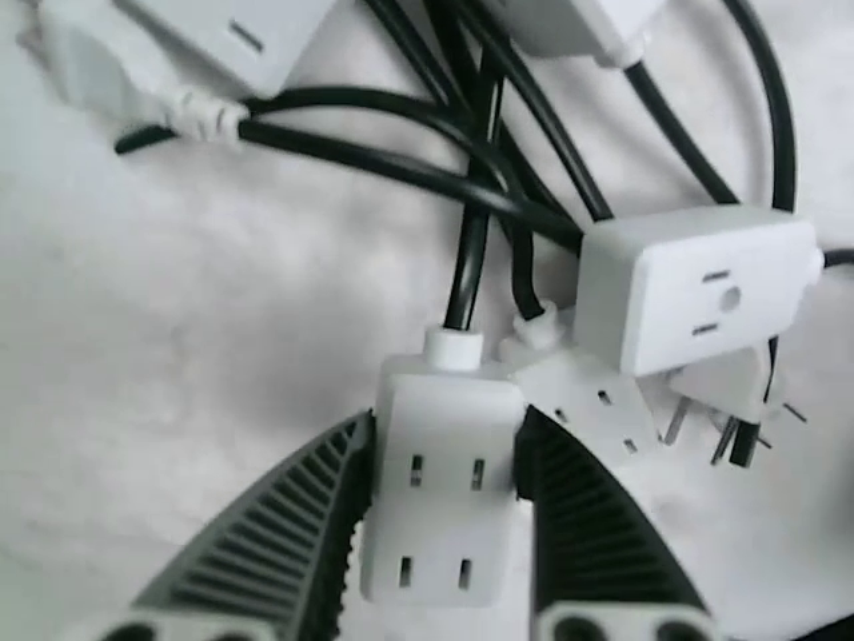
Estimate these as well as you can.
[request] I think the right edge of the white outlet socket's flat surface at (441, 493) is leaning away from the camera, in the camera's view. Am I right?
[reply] Yep
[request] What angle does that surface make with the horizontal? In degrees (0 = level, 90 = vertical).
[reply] 27°
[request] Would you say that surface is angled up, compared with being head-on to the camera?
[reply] Nope
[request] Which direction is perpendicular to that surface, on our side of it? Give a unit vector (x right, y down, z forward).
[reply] (0.12, 0.20, -0.97)
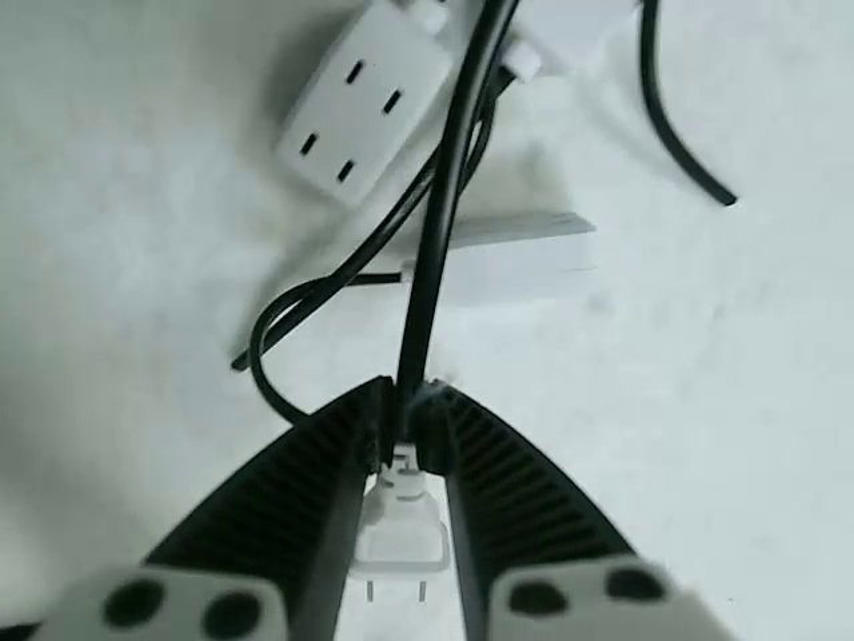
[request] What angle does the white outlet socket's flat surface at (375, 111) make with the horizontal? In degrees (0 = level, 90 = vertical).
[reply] 9°
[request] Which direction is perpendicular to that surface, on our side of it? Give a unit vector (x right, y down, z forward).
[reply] (0.11, 0.48, -0.87)
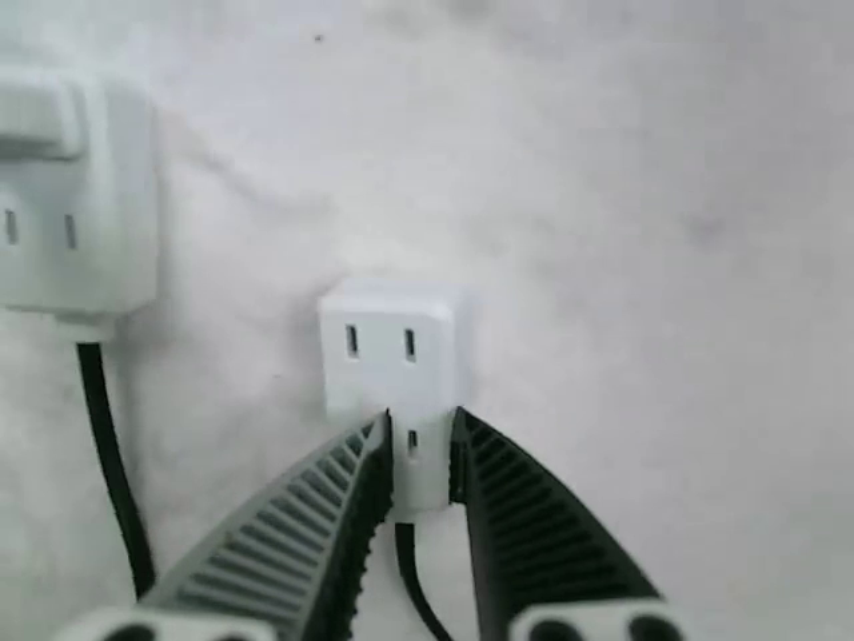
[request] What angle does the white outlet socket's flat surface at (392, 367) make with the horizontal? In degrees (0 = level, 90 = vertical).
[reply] 5°
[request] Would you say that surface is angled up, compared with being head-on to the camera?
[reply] Nope
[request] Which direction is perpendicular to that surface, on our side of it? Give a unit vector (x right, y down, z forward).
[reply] (-0.12, 0.35, -0.93)
